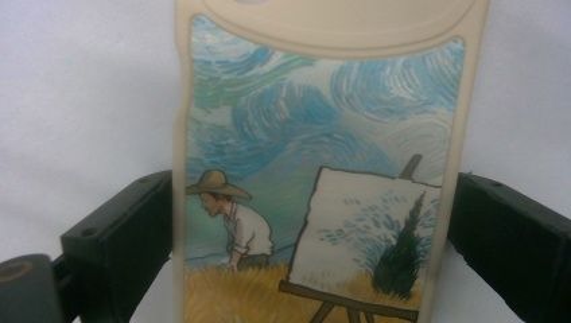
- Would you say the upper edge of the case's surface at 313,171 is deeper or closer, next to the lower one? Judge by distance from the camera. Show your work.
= Normal (right, down, forward): [0.01, 0.13, -0.99]
Result: closer
